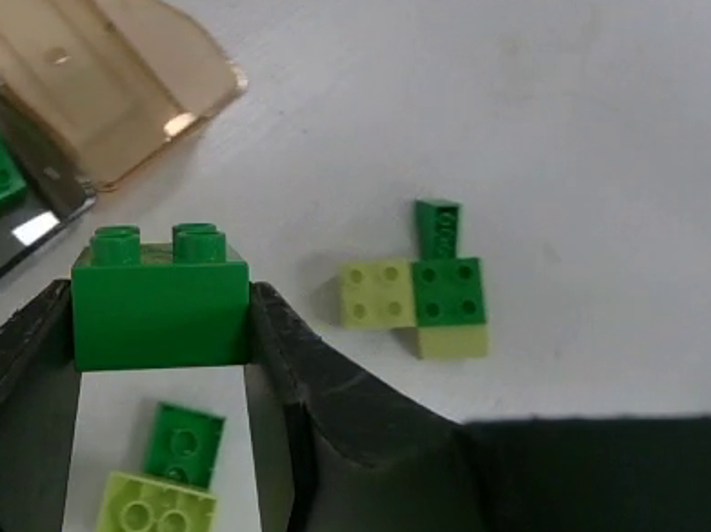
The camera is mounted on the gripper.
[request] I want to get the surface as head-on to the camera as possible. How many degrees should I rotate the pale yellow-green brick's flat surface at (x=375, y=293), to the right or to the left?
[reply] 0 deg
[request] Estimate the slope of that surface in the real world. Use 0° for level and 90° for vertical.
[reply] 25 deg
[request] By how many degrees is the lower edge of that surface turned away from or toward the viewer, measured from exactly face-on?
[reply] 5 deg toward
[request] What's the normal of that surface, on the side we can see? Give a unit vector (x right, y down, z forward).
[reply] (-0.02, -0.12, -0.99)
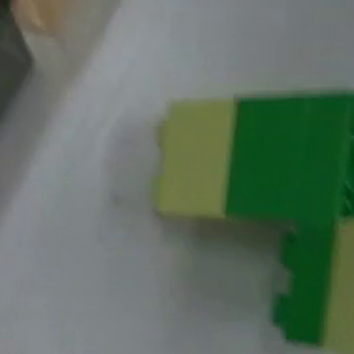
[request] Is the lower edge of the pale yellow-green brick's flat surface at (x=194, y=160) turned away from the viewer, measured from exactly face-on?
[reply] no
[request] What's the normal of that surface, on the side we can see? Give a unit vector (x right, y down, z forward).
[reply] (-0.40, -0.14, -0.91)
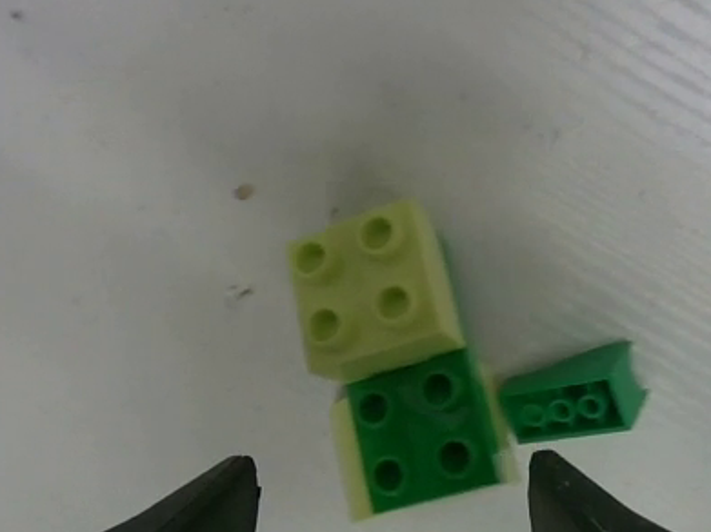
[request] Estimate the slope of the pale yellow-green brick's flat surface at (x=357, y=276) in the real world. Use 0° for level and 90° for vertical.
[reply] 24 deg
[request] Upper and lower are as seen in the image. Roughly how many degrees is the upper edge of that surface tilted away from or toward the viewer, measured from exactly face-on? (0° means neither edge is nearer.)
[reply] 11 deg away
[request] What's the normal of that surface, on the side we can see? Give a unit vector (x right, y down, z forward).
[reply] (-0.33, -0.19, -0.93)
